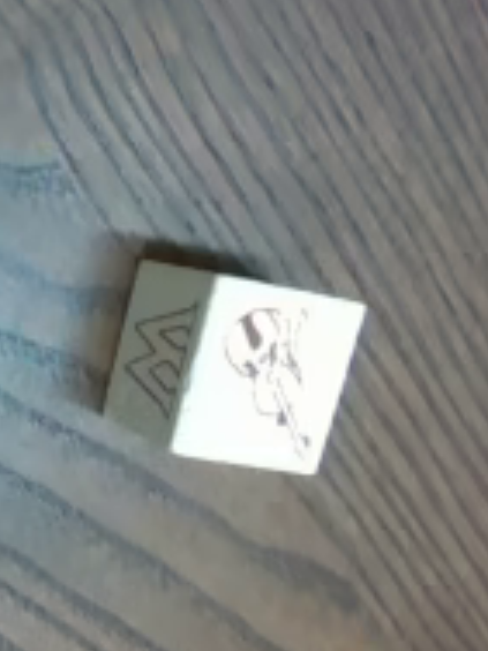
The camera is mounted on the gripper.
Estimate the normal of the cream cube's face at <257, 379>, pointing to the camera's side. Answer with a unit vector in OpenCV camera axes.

[0.51, 0.11, -0.85]

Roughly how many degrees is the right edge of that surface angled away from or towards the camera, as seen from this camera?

away from the camera by 32°

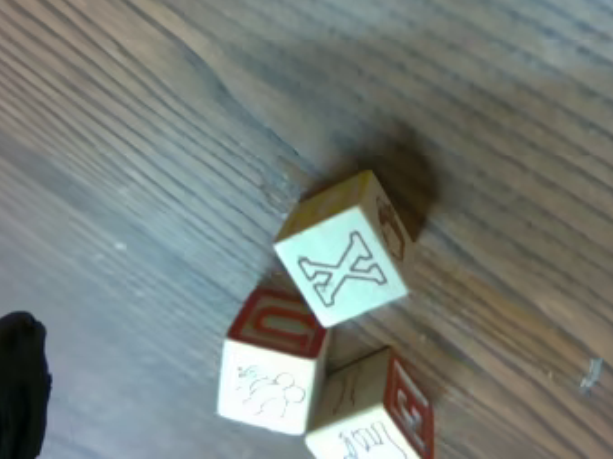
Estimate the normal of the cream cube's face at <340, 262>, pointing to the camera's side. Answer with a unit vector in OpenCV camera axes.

[-0.22, 0.41, -0.88]

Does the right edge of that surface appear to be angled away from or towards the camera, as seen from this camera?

towards the camera

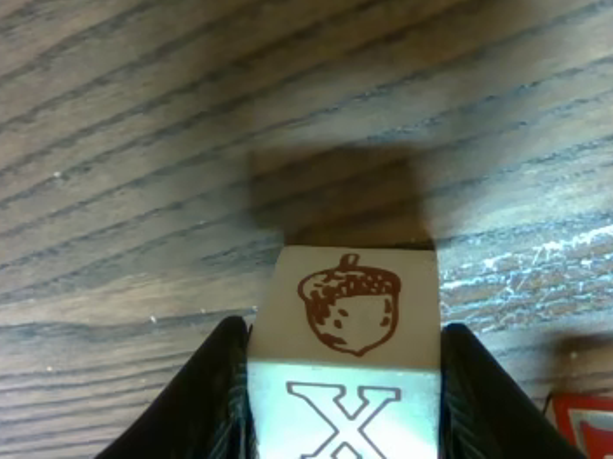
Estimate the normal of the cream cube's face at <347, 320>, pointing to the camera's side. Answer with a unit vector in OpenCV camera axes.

[-0.08, -0.81, -0.58]

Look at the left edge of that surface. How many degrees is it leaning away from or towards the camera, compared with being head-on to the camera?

away from the camera by 4°

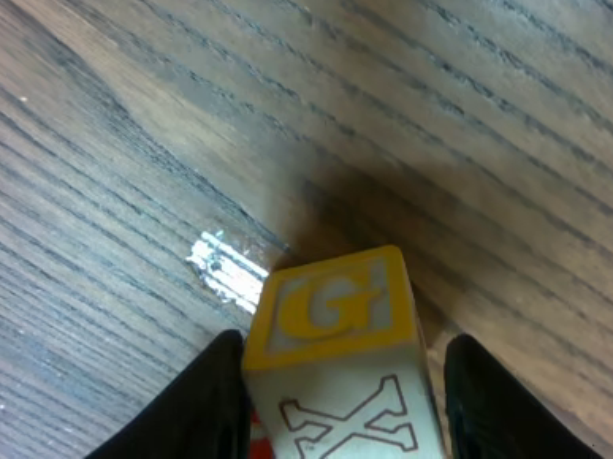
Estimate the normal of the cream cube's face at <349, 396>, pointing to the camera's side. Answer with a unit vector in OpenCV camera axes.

[-0.09, 0.39, -0.91]

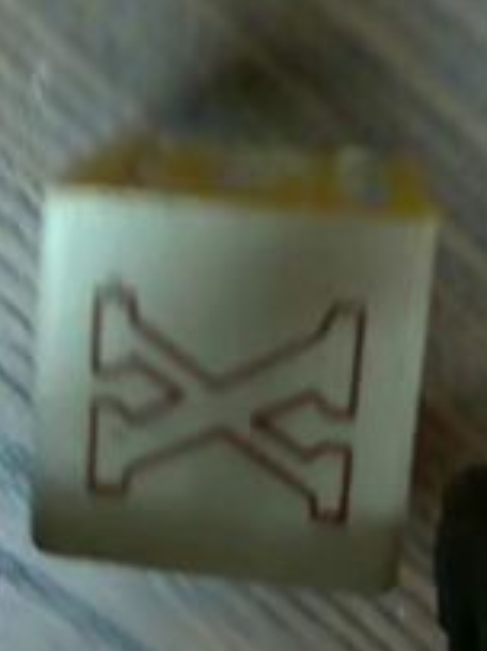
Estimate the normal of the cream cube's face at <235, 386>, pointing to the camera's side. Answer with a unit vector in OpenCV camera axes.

[-0.10, 0.32, -0.94]

